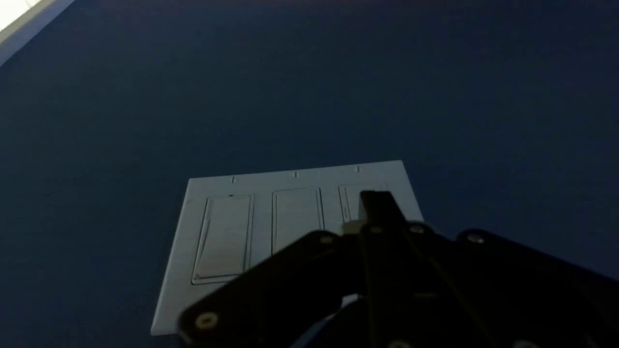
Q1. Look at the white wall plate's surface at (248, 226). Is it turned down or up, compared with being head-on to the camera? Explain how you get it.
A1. Normal (right, down, forward): x=-0.07, y=-0.71, z=-0.70
Result: Up

